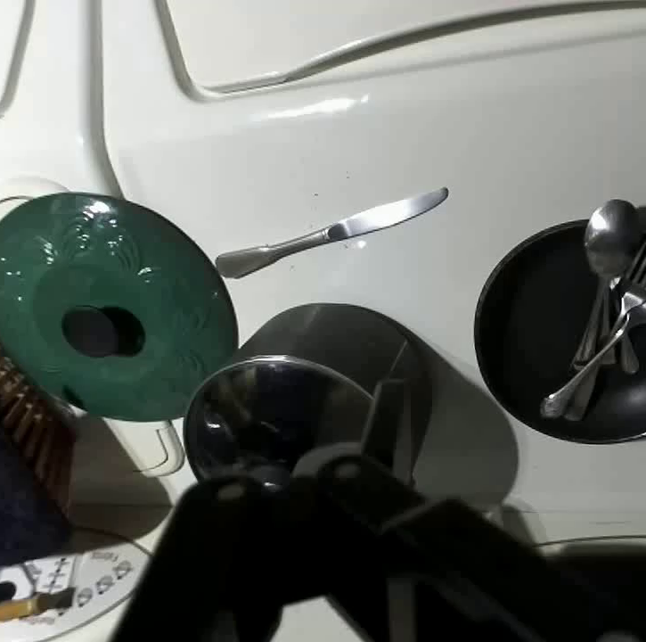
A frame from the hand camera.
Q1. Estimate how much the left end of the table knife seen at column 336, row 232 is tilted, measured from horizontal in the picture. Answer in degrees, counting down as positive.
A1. 18

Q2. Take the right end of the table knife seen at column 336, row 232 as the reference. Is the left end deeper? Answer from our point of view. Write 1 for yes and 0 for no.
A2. 1

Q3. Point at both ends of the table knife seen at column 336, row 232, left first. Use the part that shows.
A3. column 218, row 272 and column 449, row 194

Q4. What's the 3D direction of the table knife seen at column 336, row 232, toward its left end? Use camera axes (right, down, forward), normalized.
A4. (-0.85, 0.25, 0.47)

